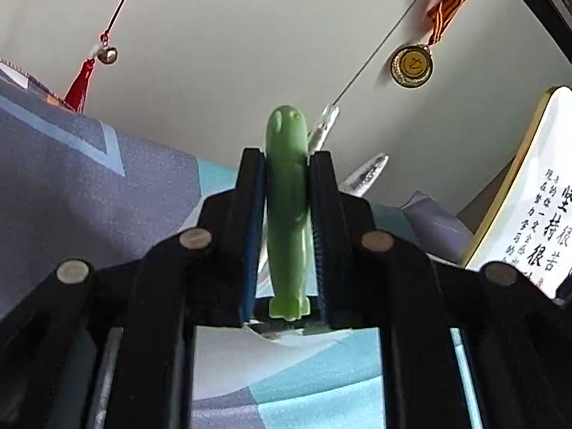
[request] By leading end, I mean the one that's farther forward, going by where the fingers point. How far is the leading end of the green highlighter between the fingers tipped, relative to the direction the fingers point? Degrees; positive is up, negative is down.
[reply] 56
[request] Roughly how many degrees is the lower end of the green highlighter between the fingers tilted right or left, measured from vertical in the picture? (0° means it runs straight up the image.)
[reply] 0°
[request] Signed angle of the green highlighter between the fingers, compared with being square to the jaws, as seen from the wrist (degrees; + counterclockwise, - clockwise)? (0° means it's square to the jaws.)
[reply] 1
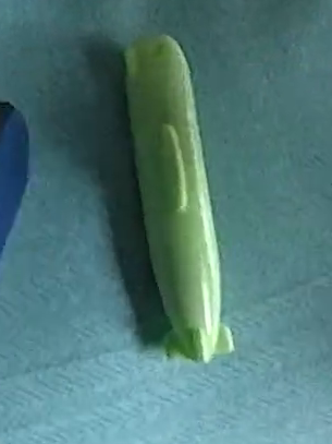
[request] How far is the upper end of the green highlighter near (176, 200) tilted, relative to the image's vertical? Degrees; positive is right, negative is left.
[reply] -9
